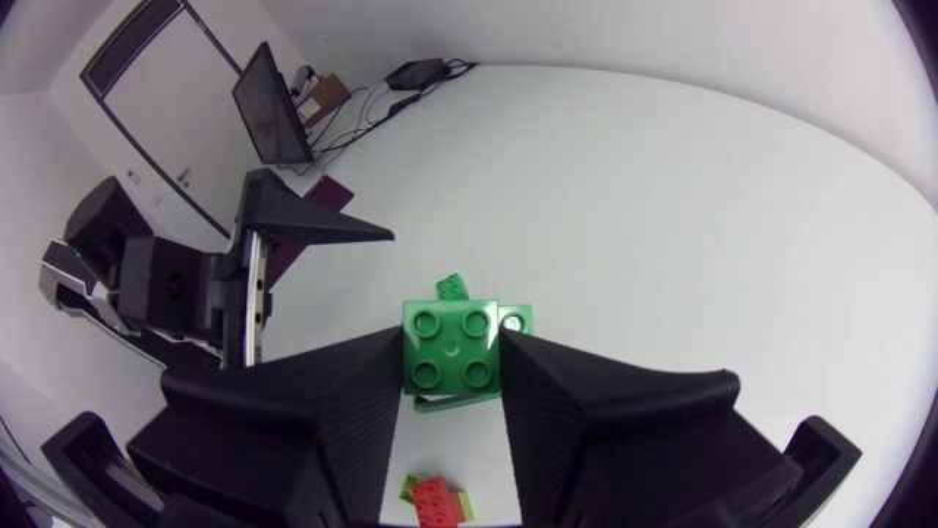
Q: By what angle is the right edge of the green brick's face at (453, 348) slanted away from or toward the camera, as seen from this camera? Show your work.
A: Normal (right, down, forward): (0.13, -0.15, -0.98)
Result: 5 degrees away
